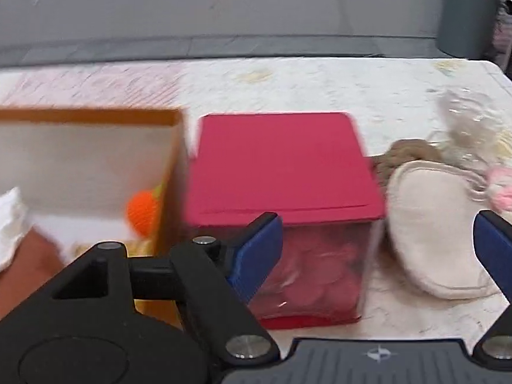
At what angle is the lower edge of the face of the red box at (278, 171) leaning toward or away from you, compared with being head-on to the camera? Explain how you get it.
Normal (right, down, forward): (-0.02, -0.74, -0.67)
Result: 51 degrees toward.
